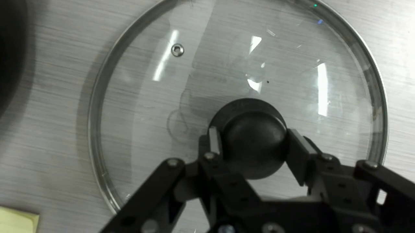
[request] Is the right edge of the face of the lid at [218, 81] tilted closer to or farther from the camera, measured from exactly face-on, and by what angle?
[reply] 4° farther from the camera.
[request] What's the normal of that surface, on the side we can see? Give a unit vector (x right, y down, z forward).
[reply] x=0.03, y=0.08, z=-1.00
